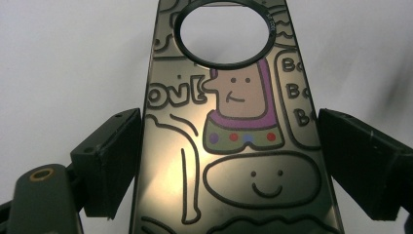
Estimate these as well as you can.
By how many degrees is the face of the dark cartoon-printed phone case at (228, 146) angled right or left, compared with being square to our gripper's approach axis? 1 degree left.
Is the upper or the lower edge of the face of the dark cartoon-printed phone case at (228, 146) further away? The upper edge.
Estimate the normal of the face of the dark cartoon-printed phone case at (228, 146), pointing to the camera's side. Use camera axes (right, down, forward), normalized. x=-0.01, y=-0.40, z=-0.92
